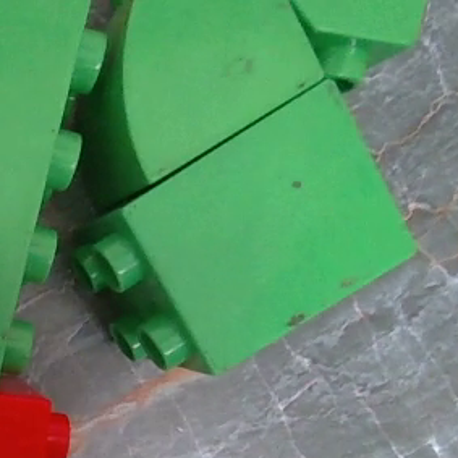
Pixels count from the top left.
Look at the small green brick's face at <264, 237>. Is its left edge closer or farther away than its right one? closer
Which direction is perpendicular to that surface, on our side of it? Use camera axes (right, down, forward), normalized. x=0.44, y=-0.09, z=-0.89
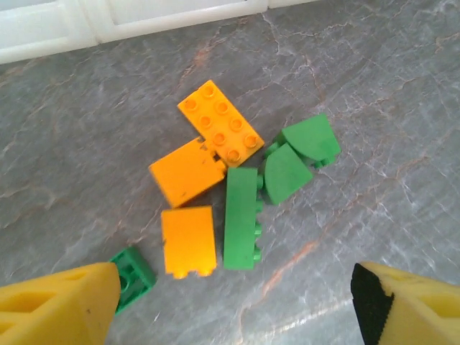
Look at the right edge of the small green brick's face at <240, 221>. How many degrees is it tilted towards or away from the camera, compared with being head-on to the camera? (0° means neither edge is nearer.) away by 4 degrees
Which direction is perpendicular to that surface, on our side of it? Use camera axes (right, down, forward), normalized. x=0.04, y=-0.10, z=-0.99
